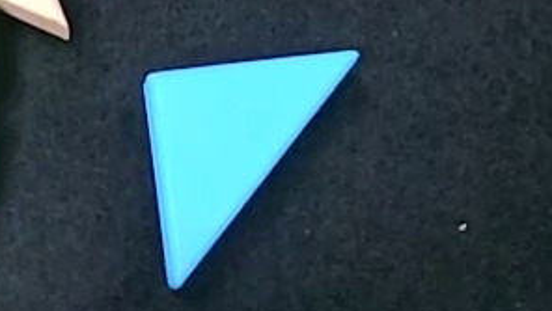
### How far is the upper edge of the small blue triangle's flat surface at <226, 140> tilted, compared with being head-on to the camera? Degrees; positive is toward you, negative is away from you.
-6

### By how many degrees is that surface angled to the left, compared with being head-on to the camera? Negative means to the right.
-12

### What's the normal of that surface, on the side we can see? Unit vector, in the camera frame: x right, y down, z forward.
[0.27, -0.09, -0.96]

